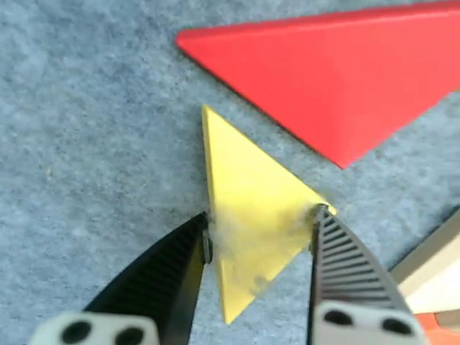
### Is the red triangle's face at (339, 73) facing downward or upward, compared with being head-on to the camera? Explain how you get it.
Normal (right, down, forward): x=-0.13, y=0.63, z=-0.77
Result: Down

